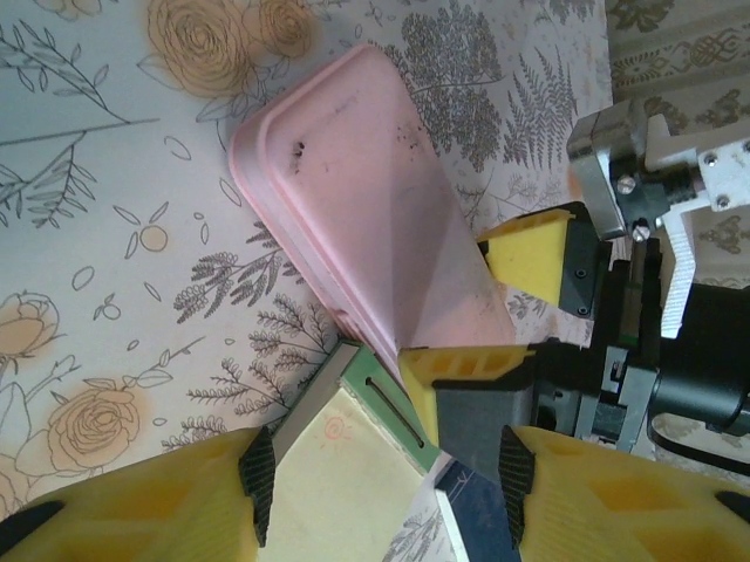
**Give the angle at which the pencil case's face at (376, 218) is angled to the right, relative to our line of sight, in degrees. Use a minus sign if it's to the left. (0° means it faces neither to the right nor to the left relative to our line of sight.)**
43

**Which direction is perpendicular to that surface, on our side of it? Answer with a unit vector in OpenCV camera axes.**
[0.68, 0.03, -0.73]

